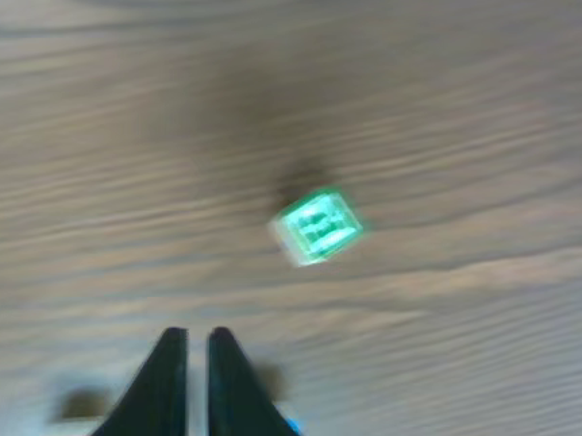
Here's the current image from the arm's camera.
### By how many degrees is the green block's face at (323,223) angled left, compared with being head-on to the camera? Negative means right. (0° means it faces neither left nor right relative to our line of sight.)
-12

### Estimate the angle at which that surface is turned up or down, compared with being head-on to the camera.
4 deg up

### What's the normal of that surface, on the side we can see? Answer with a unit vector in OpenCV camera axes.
x=0.13, y=-0.08, z=-0.99

